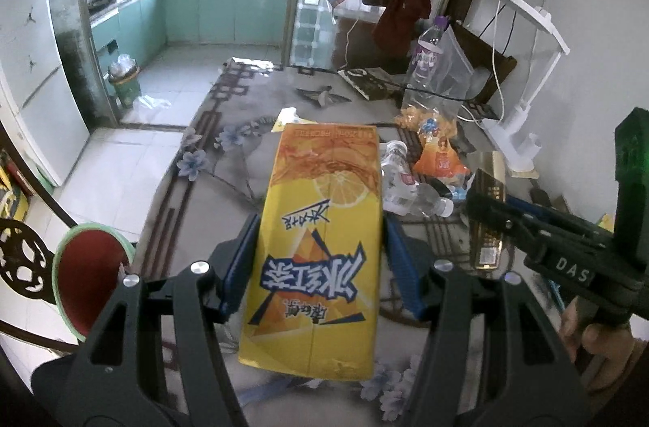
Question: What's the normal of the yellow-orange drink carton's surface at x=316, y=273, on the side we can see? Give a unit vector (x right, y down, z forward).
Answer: [-0.03, -0.42, -0.91]

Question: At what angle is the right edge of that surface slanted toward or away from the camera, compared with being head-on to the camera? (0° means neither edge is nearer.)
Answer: 3° toward

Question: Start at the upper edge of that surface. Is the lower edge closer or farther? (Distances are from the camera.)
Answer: Closer

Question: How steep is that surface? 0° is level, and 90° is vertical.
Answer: 13°

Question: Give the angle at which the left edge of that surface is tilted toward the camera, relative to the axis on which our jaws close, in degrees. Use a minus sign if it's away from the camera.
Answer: -3

